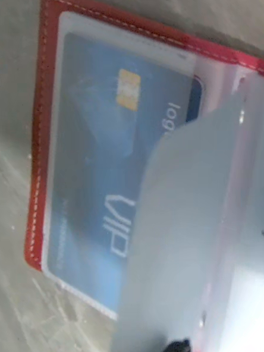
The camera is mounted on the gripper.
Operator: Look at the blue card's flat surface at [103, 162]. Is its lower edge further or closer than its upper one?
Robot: Further
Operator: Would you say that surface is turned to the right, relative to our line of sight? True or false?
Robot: False
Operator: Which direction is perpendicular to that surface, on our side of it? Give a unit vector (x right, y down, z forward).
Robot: (-0.68, 0.25, -0.69)
